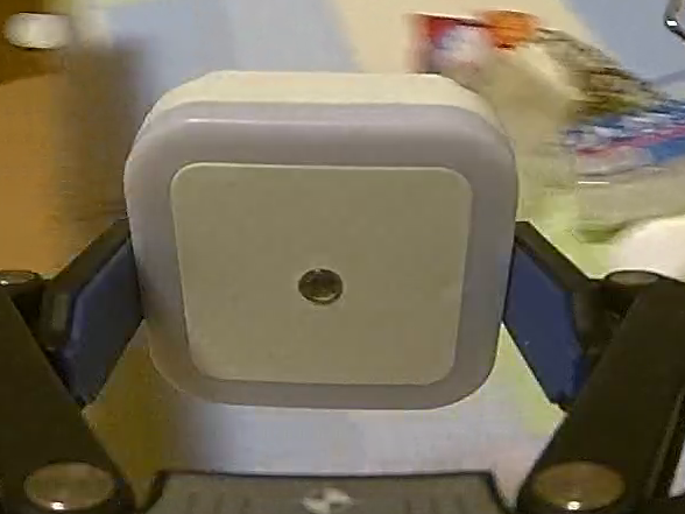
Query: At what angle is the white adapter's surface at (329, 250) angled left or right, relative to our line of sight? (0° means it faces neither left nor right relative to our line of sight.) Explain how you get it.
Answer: Normal (right, down, forward): [-0.04, 0.50, -0.86]
Result: 3 degrees left
